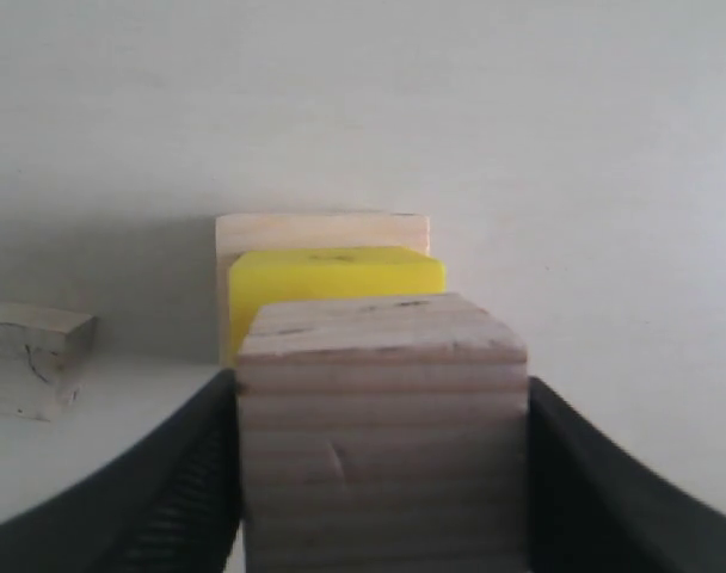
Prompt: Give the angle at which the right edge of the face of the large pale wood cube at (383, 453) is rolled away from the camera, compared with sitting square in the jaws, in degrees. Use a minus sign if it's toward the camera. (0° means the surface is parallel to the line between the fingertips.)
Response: 7

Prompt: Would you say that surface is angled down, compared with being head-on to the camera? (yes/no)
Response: yes

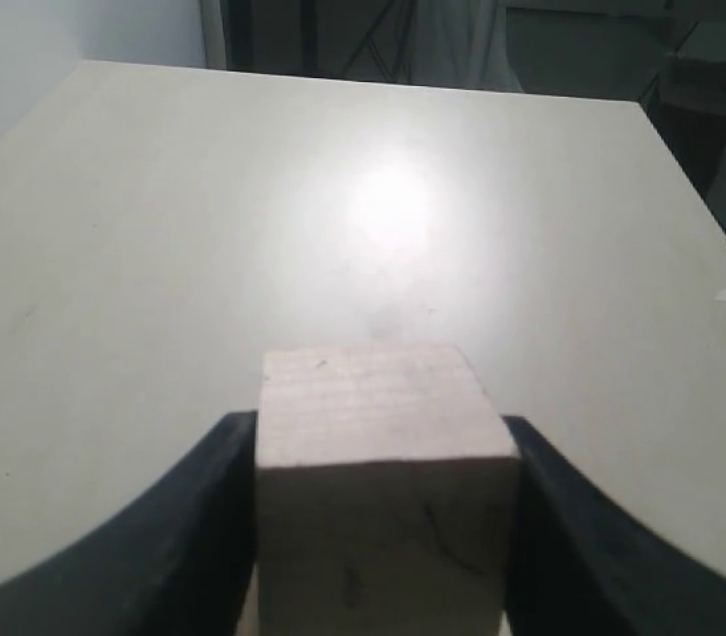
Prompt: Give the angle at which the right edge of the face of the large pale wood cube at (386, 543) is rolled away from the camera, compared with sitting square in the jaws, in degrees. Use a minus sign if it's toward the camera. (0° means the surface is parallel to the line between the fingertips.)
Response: 6

